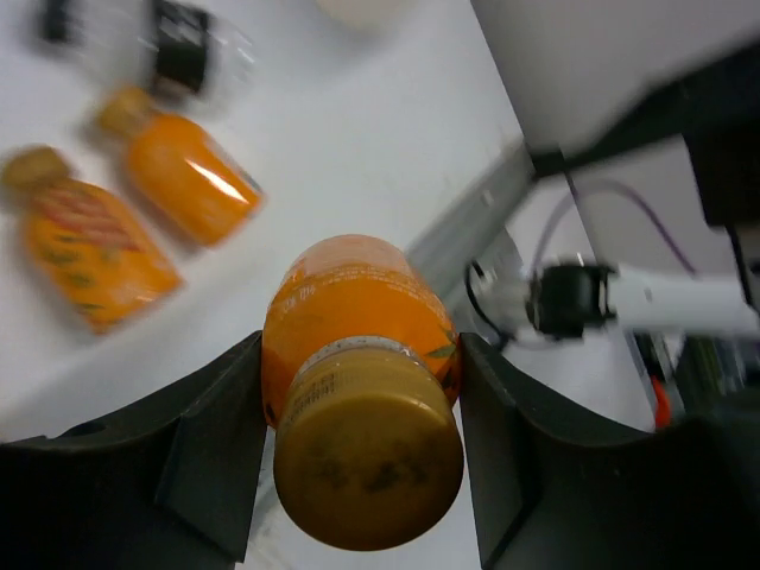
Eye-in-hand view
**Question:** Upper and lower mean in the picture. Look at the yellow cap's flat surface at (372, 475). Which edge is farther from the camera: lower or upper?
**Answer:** the lower edge

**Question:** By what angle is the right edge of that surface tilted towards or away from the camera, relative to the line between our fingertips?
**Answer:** away from the camera by 6°

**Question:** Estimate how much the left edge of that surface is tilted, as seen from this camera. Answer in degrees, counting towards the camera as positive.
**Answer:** 6

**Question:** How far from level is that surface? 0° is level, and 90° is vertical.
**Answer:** 38°

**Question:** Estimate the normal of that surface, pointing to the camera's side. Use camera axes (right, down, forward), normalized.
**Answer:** x=0.10, y=0.20, z=-0.98

